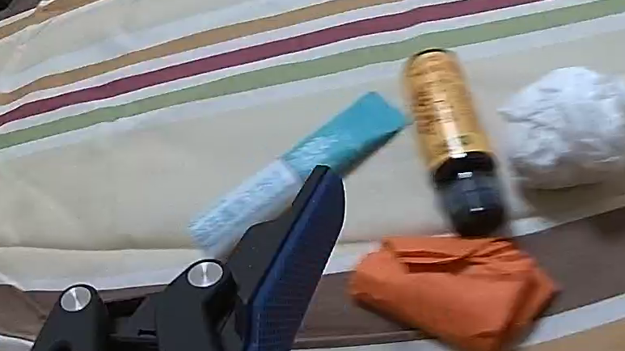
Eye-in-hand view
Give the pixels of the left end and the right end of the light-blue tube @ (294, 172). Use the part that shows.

(195, 242) and (394, 101)

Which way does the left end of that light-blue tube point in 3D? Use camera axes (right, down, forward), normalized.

(-0.79, 0.57, -0.20)

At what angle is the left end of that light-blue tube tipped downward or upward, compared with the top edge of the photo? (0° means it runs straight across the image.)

35° down.

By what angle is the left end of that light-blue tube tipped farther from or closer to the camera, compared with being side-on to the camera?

11° closer.

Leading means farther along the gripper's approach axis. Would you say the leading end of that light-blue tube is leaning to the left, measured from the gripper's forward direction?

No.

